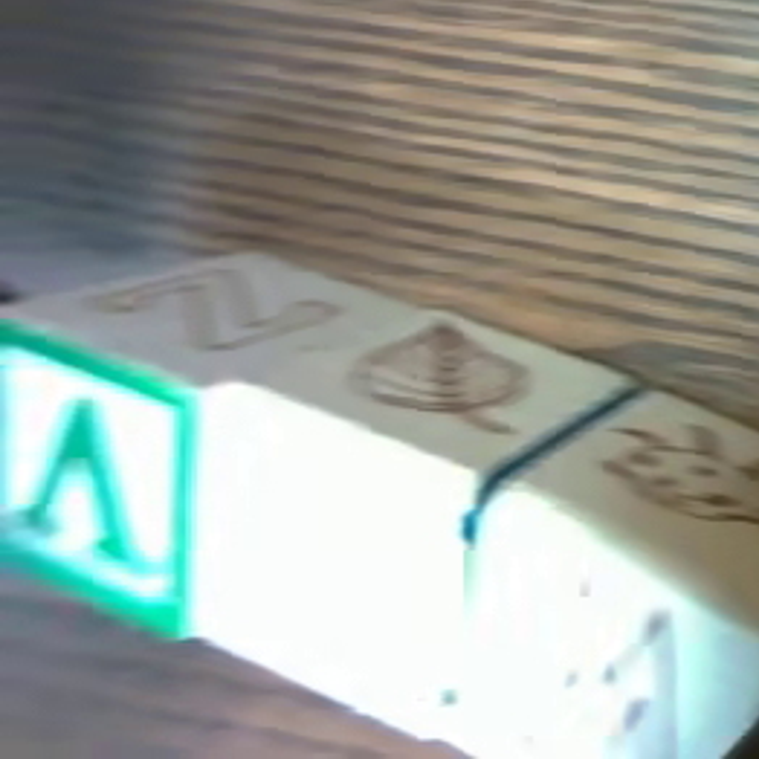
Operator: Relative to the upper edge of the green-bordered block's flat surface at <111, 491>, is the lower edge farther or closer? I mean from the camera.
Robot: Farther
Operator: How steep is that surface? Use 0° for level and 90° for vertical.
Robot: 1°
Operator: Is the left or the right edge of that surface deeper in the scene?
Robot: Left
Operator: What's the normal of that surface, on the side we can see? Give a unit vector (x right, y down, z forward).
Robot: [-0.69, 0.28, -0.67]
